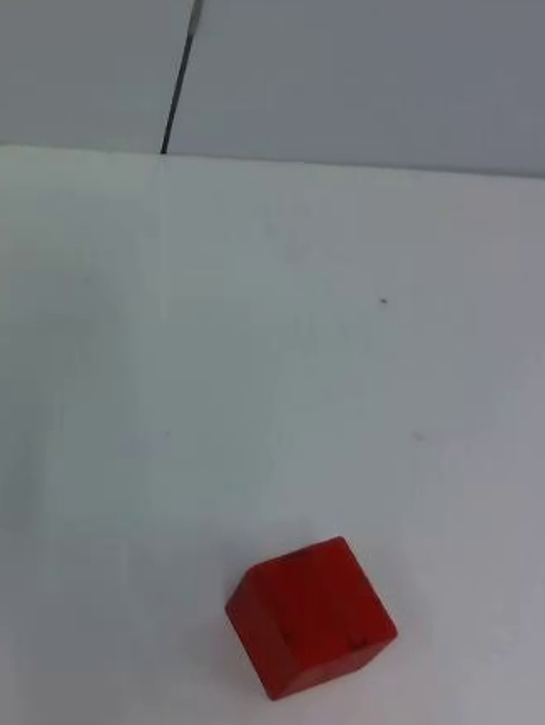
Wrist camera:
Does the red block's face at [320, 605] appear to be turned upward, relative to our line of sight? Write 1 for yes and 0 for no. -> 1
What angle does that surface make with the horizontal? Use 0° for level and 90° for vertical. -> 3 deg
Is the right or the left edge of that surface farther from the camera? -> the right edge
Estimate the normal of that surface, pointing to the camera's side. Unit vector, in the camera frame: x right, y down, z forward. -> [0.21, -0.54, -0.81]
